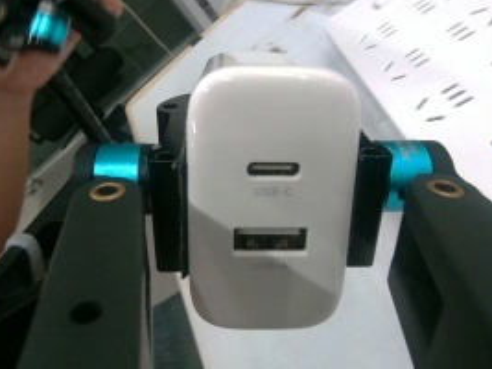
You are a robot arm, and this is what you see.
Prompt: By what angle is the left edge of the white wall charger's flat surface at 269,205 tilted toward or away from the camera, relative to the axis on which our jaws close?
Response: 1 deg toward the camera

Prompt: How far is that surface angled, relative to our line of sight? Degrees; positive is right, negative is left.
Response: 9

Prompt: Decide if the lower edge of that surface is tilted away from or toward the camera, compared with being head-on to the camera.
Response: Away from the camera

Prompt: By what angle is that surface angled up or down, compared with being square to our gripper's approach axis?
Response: 3 deg up

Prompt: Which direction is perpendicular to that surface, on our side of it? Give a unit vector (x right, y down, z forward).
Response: x=0.08, y=0.35, z=-0.93

